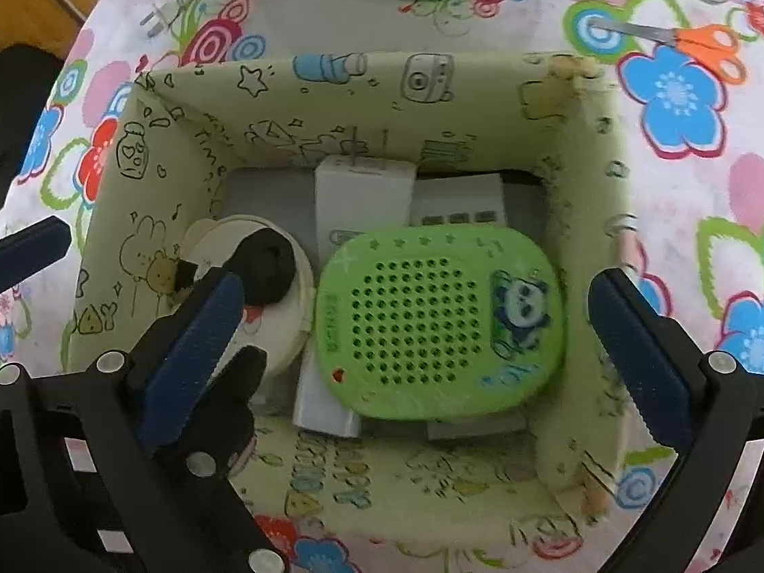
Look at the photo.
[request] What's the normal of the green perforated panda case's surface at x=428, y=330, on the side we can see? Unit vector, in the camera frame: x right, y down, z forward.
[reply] (-0.17, -0.14, -0.98)
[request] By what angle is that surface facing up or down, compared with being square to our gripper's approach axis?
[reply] up by 41°
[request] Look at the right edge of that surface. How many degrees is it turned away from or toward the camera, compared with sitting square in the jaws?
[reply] toward the camera by 6°
